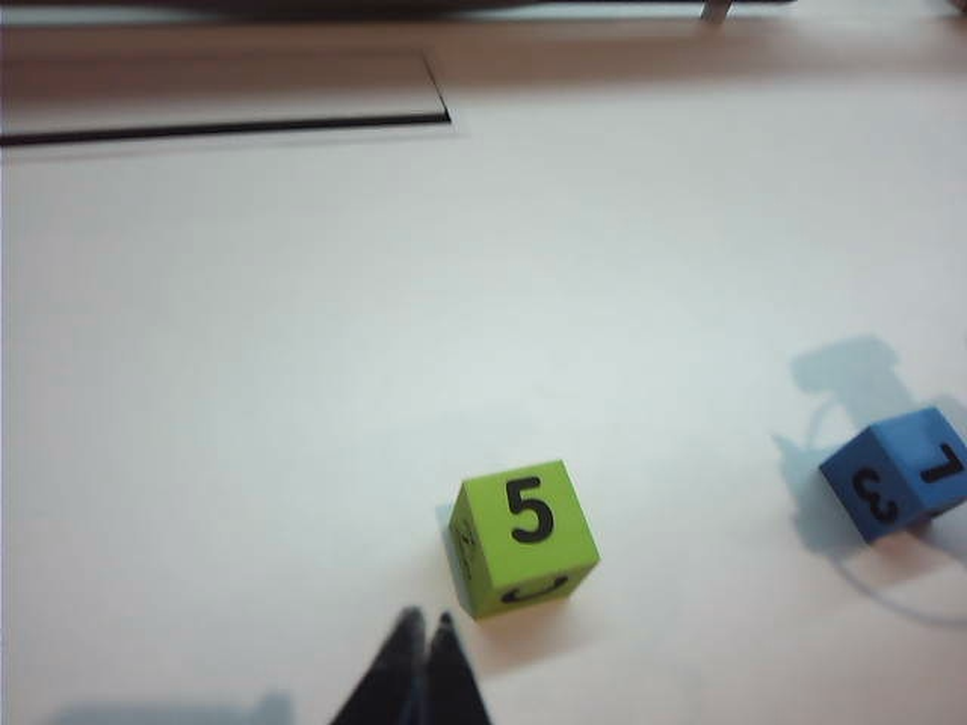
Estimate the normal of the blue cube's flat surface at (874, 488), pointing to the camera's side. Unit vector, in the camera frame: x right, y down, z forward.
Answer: (-0.94, 0.19, -0.30)
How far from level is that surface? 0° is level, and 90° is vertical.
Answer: 90°
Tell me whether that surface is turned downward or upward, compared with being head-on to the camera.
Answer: down
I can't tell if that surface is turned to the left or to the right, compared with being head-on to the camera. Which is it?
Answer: left
